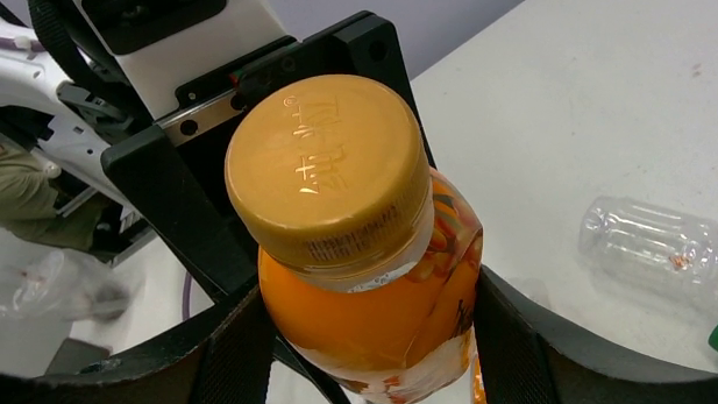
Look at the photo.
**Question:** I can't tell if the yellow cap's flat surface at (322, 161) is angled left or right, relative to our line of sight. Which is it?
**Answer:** Left.

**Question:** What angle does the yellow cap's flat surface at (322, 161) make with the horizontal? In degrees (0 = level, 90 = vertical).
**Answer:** 22°.

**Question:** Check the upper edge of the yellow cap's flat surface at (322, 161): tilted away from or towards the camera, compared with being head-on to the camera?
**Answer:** Away.

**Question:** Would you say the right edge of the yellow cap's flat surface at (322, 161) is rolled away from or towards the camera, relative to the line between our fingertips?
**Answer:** Towards.

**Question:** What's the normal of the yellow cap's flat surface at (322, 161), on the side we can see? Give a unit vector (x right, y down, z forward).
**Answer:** (-0.21, -0.55, -0.81)

